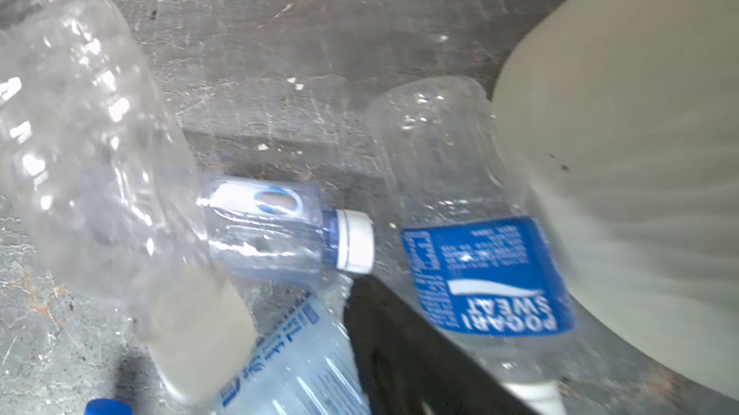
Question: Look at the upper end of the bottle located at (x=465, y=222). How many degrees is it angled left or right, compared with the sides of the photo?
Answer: 20° left

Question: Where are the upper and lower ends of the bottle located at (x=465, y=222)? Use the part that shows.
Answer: (x=416, y=81) and (x=533, y=413)

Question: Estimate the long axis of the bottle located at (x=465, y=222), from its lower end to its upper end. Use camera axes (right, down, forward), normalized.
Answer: (-0.20, -0.98, 0.03)

